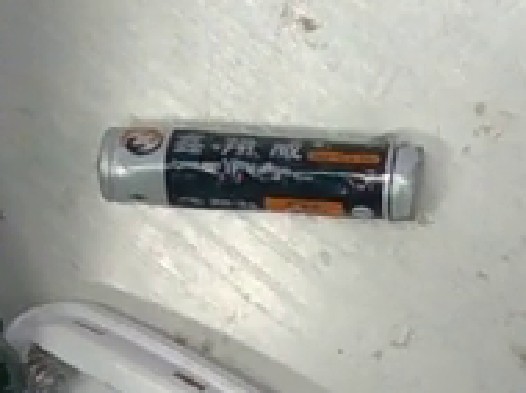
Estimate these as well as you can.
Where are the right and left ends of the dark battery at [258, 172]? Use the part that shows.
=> [419, 182] and [98, 163]
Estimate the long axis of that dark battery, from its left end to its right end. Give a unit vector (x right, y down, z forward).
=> x=0.97, y=0.07, z=-0.22
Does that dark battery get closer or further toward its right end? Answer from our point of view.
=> closer
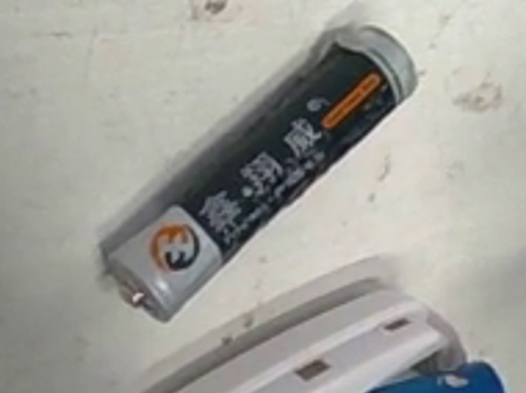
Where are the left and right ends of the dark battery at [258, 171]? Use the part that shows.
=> [125, 296] and [396, 41]
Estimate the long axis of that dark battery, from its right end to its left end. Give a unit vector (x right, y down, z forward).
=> x=-0.69, y=0.64, z=-0.34
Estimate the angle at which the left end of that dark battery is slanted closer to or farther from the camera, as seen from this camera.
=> closer to the camera by 21 deg
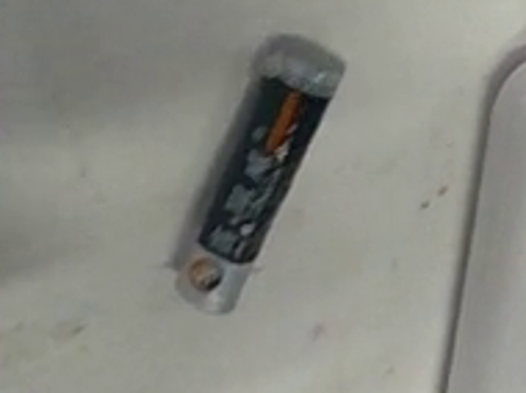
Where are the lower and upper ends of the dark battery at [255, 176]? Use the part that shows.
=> [197, 307] and [314, 42]
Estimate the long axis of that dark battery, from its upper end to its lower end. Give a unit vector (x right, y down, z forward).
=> x=-0.38, y=0.84, z=0.38
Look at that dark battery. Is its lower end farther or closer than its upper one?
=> farther
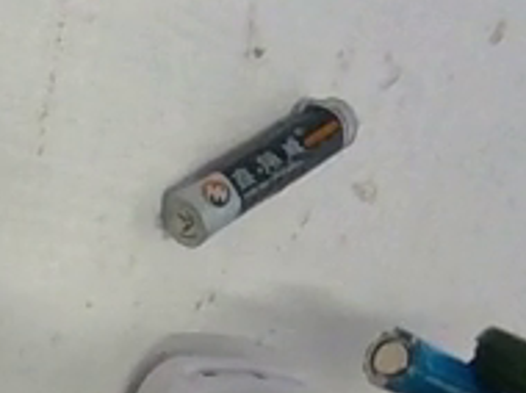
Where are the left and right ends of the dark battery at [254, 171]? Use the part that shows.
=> [165, 229] and [350, 109]
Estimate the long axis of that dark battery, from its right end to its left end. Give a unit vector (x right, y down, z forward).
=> x=-0.63, y=0.40, z=-0.66
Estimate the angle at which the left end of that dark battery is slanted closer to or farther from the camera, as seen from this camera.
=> closer to the camera by 42 deg
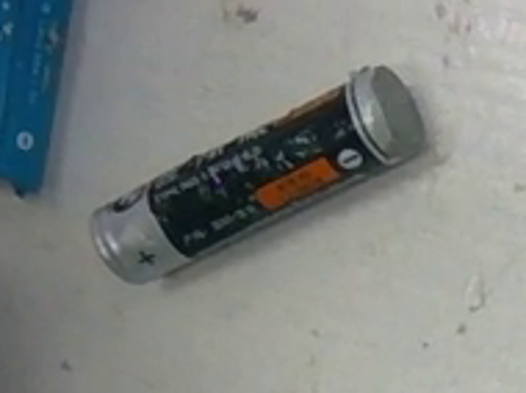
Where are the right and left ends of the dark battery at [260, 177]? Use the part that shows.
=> [415, 101] and [101, 256]
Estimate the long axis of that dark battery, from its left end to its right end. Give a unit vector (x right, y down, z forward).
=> x=0.79, y=-0.40, z=-0.47
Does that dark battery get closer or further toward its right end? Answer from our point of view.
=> closer
